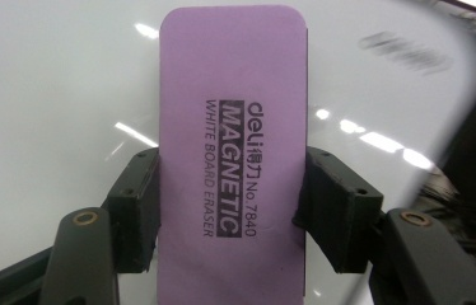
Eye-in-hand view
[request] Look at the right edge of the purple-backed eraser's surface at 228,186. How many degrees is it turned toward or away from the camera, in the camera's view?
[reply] 0°
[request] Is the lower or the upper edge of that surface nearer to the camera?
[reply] Upper
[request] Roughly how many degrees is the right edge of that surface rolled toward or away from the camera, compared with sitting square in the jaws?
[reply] Toward by 5°
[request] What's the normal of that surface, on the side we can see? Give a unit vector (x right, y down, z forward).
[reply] (0.04, 0.10, -0.99)
